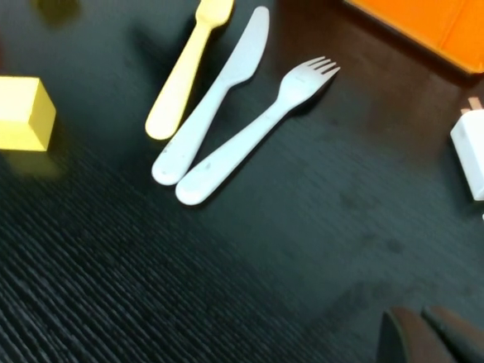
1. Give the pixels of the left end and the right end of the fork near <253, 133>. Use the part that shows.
<181, 202> and <331, 58>
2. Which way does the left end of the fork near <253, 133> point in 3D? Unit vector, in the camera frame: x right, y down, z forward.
(-0.66, 0.66, -0.36)
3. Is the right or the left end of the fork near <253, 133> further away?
the right end
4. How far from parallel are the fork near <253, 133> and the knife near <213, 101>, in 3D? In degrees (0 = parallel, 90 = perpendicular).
14 deg
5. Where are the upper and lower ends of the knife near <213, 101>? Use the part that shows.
<272, 12> and <159, 183>
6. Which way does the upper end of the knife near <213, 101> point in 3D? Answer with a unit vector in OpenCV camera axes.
(0.45, -0.77, 0.45)
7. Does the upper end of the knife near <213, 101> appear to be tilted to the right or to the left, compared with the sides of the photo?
to the right
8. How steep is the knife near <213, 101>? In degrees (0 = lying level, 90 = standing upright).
1 deg
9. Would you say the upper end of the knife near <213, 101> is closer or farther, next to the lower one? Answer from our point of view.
farther
